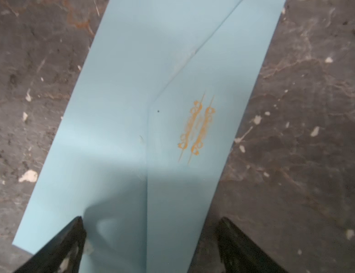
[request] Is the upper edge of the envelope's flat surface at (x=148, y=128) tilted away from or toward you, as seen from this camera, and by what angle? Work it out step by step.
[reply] Normal (right, down, forward): [0.13, -0.06, -0.99]
Result: 6° away from me.
